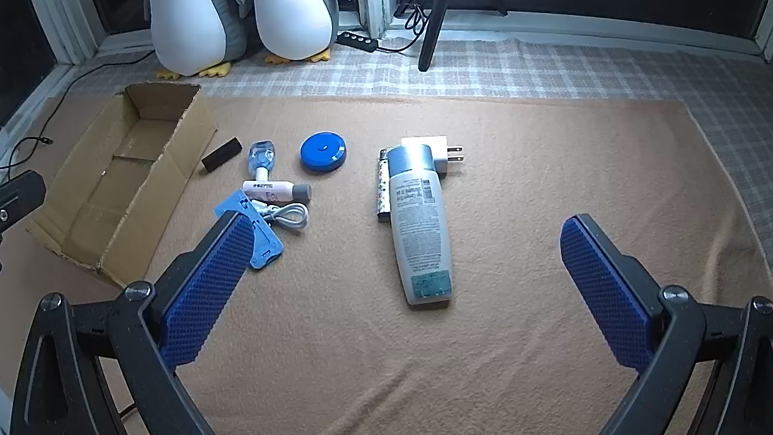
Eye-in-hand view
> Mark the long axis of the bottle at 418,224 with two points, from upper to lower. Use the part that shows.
405,145 and 431,302
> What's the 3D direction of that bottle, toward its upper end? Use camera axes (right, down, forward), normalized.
[-0.11, -0.95, 0.31]
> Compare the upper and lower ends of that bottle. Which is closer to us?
Lower.
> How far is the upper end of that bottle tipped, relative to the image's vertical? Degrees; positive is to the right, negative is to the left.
-9
